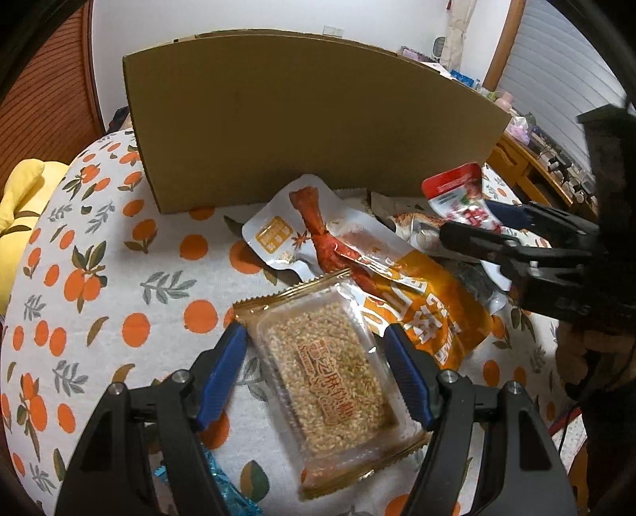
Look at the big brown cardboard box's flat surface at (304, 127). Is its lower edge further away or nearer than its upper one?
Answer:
further away
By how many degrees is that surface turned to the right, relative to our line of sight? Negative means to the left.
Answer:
15
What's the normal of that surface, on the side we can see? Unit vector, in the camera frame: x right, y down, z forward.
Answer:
[0.26, 0.83, -0.49]
